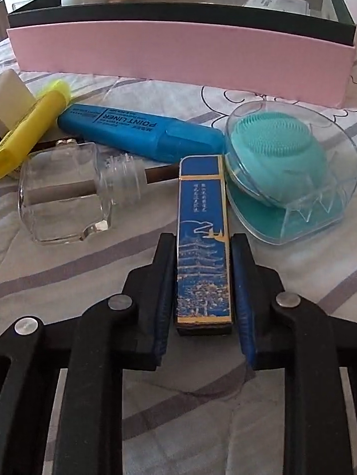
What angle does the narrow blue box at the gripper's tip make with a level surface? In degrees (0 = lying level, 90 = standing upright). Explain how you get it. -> Ends: upper <200, 154>; lower <206, 333>
Axis, lower to upper (right, down, forward): x=0.02, y=-0.81, z=0.58
Up: x=-0.08, y=-0.52, z=-0.85
Result: 4°
